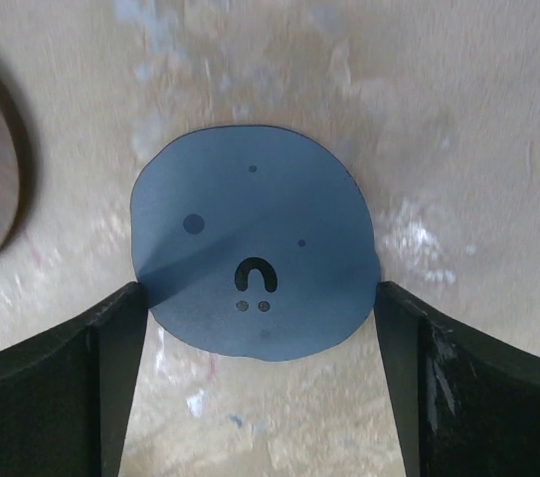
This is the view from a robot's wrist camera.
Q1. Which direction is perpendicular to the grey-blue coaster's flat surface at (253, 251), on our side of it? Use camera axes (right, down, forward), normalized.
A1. x=0.01, y=0.31, z=-0.95

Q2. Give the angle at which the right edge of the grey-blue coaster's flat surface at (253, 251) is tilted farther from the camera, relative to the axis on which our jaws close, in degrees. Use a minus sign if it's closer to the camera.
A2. 0

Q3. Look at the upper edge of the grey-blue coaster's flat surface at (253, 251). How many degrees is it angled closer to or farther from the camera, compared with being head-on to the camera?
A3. 20° closer.

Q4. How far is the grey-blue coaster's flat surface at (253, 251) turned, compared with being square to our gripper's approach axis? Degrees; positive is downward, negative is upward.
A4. -32

